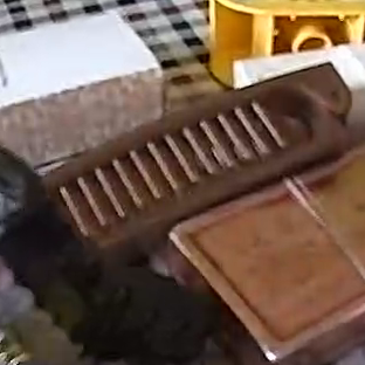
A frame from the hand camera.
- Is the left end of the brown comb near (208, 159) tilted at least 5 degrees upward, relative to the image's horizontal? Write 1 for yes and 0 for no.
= 0
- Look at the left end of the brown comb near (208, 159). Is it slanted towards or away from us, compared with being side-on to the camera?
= towards us
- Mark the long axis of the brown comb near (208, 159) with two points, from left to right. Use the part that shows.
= (67, 228) and (350, 92)
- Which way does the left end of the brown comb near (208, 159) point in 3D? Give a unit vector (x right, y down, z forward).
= (-0.87, 0.43, -0.26)
